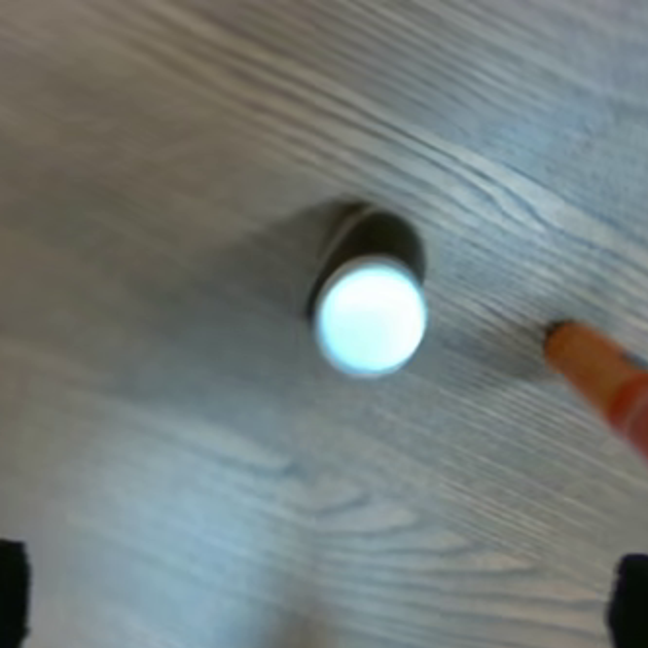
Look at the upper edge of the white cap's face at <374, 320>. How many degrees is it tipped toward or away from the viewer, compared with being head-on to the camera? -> 16° toward.
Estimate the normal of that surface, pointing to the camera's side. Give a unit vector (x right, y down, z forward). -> [-0.01, 0.29, -0.96]
